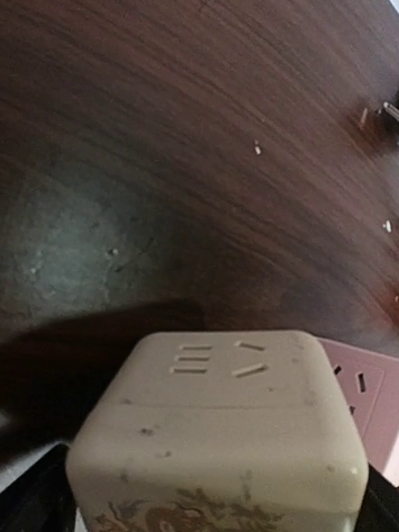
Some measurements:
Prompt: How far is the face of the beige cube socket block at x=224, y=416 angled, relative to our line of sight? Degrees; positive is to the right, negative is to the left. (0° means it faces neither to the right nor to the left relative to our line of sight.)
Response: -3

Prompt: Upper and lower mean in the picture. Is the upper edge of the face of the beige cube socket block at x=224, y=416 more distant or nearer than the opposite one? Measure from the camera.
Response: more distant

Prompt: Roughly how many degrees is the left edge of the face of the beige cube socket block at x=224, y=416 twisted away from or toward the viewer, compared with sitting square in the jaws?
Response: away by 3 deg

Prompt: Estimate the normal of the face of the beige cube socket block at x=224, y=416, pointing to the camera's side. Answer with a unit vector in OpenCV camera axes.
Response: x=-0.06, y=-0.96, z=-0.27

